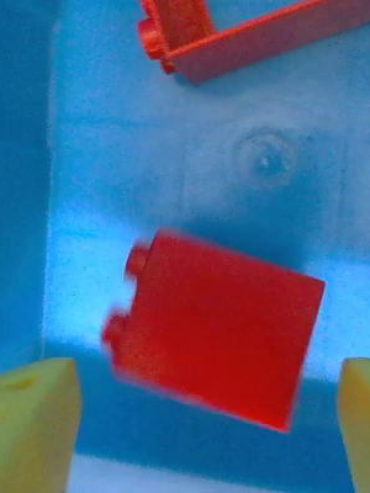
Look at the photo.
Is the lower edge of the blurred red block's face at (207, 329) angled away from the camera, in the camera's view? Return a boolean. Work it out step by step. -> Normal (right, down, forward): (-0.13, 0.10, -0.99)
Result: True
